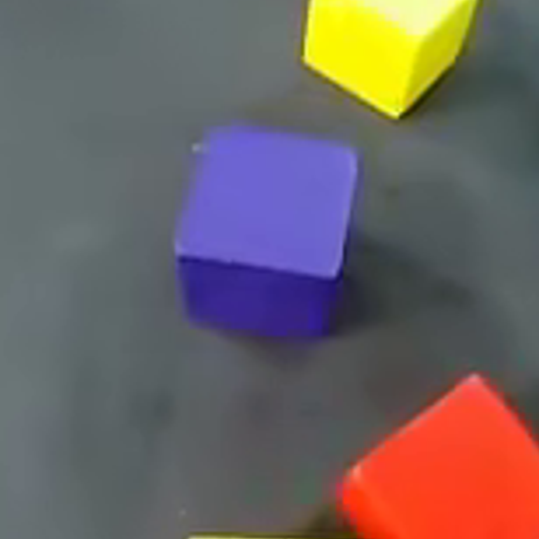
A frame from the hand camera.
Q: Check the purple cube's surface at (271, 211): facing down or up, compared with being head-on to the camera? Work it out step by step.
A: Normal (right, down, forward): x=0.01, y=-0.47, z=-0.88
Result: Up
